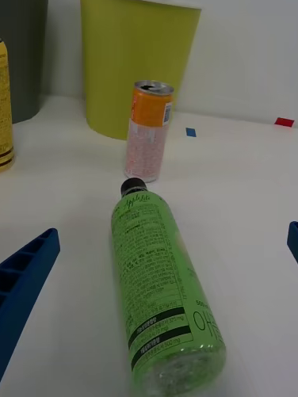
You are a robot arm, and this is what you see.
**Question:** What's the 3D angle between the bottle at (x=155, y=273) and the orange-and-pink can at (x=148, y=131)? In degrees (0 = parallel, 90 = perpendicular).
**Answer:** 89 degrees.

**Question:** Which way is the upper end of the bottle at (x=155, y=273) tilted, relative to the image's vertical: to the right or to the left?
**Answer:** Left.

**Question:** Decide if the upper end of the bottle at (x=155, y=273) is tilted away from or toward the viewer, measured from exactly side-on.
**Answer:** Away.

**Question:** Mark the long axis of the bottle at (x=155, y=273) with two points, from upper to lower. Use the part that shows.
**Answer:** (x=133, y=178) and (x=184, y=392)

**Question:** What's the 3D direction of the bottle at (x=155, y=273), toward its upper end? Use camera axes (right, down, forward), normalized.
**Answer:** [-0.19, -0.64, 0.75]

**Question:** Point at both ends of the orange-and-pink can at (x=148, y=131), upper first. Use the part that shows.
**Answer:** (x=156, y=81) and (x=141, y=181)

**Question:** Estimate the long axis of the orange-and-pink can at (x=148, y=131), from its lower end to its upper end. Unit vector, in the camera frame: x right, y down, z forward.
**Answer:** [0.13, -0.78, -0.61]

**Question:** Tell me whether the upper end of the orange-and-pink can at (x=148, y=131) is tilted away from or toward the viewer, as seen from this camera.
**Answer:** Toward.

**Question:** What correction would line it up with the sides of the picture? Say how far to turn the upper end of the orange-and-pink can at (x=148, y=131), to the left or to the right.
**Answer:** Turn it left by 8 degrees.

